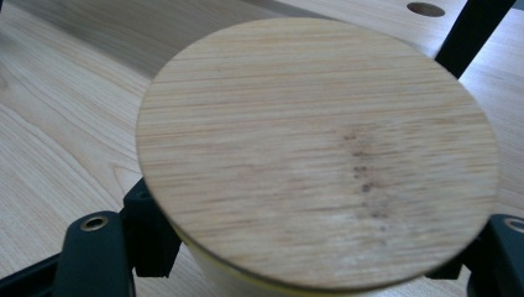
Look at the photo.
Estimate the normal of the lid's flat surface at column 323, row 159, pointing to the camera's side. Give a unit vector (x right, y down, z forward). (0.02, -0.55, -0.84)
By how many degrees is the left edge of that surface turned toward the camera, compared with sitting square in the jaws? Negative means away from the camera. 1
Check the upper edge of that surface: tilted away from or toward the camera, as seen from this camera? away from the camera
